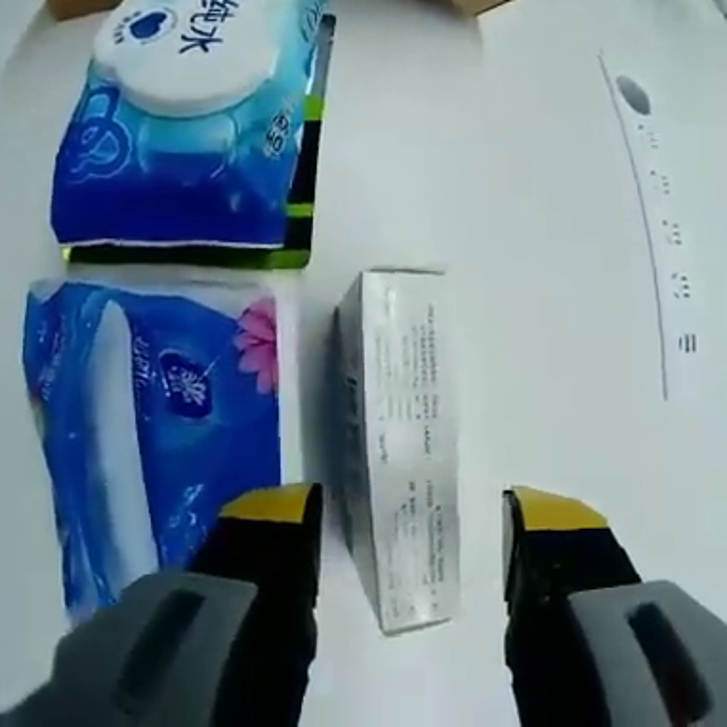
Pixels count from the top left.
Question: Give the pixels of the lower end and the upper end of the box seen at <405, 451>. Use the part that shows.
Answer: <417, 631> and <396, 268>

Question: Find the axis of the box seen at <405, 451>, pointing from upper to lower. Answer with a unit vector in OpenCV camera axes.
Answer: [0.05, 1.00, 0.02]

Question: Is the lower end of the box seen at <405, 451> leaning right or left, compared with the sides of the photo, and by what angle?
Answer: right by 3°

